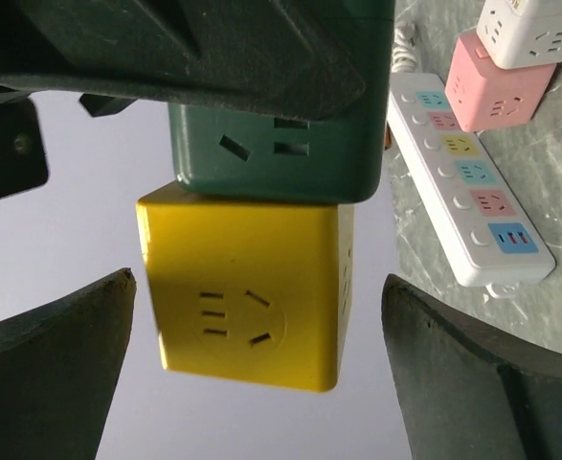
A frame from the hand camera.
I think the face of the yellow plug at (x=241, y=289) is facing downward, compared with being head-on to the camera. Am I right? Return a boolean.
True
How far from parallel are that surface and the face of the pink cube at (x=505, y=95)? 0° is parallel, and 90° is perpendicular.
40°.
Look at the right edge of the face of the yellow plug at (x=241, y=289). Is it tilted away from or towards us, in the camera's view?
Towards us.
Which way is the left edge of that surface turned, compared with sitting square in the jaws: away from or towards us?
Away from us.
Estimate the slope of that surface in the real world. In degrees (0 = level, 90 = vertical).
71°.
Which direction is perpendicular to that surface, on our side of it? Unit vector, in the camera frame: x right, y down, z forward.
[-0.23, 0.33, -0.92]
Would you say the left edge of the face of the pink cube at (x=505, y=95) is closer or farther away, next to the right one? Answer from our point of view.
Closer.
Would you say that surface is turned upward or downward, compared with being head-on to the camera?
Downward.
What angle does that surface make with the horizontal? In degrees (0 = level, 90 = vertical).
90°.
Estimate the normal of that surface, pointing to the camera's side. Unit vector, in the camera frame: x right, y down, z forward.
[0.11, 0.82, -0.57]
